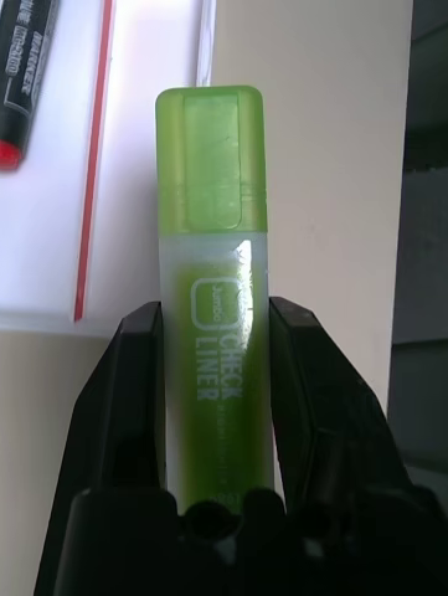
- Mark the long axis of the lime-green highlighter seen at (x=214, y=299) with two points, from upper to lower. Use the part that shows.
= (x=204, y=87) and (x=224, y=512)
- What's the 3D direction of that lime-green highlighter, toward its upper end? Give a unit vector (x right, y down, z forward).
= x=-0.05, y=-1.00, z=-0.02
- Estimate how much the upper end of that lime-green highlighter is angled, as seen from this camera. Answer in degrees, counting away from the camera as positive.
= -2
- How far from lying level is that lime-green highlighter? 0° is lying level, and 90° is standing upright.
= 7 degrees
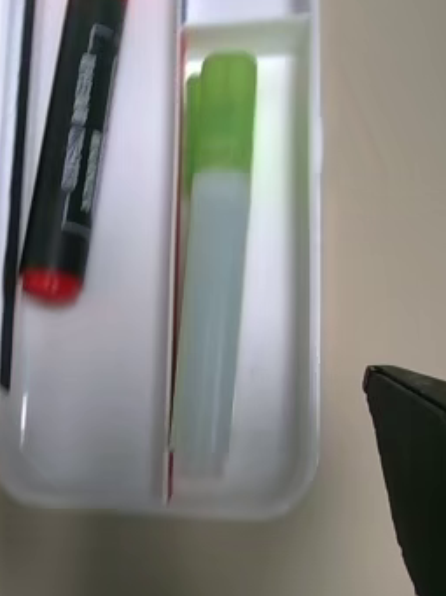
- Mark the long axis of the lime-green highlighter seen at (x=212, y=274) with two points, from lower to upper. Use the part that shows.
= (x=196, y=477) and (x=230, y=52)
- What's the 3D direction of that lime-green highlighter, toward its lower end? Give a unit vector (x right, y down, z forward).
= x=-0.07, y=0.99, z=-0.12
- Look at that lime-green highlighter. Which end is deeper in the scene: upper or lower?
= the upper end
